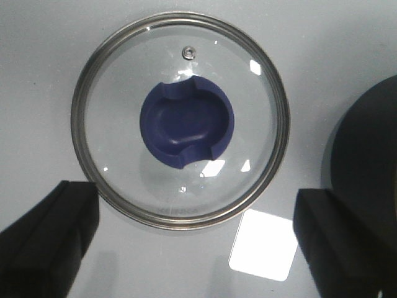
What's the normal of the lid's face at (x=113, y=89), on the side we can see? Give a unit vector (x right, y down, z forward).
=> x=0.11, y=0.09, z=-0.99
